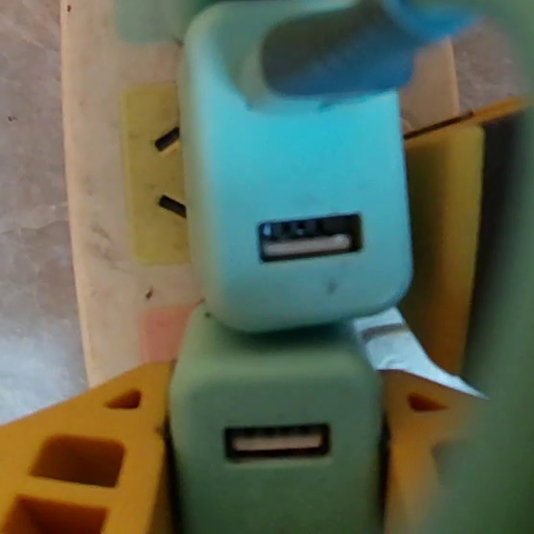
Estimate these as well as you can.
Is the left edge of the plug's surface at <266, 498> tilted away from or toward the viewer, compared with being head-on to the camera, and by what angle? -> 1 degree away from the viewer
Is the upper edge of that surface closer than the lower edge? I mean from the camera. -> Yes
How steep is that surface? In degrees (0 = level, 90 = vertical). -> 5 degrees
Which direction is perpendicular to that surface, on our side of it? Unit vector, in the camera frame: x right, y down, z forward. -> x=-0.01, y=0.18, z=-0.98
